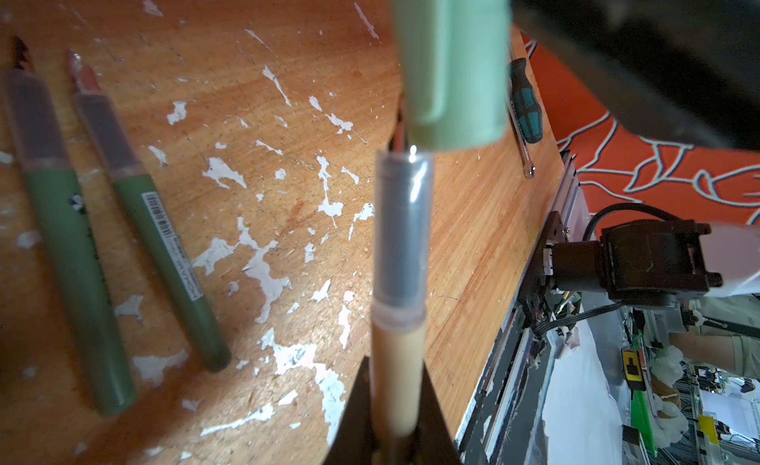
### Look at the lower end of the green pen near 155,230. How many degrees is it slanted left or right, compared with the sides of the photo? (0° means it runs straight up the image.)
right by 26°

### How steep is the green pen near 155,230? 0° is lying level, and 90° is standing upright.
1°

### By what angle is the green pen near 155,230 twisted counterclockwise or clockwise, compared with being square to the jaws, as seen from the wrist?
counterclockwise by 22°

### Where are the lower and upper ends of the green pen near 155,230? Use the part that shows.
222,369 and 69,51

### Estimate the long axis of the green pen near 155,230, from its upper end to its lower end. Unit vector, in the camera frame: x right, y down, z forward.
[0.36, 0.92, 0.17]

